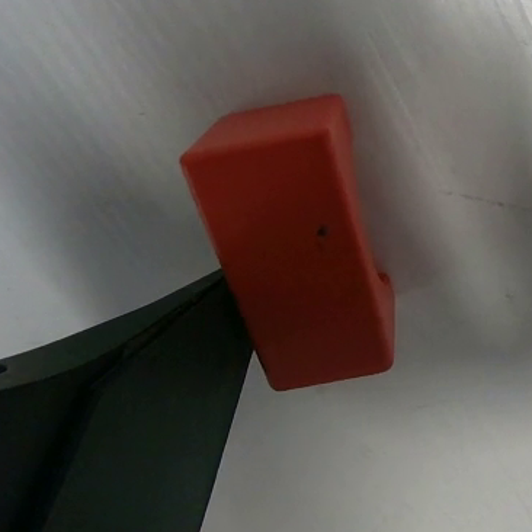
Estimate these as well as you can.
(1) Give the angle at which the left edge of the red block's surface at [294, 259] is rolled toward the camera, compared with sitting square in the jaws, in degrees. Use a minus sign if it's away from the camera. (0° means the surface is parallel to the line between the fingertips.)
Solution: 7
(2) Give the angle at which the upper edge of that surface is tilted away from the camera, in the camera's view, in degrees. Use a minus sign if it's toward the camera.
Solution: -29
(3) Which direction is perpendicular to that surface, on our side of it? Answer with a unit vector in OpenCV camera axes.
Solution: [-0.15, 0.50, -0.85]
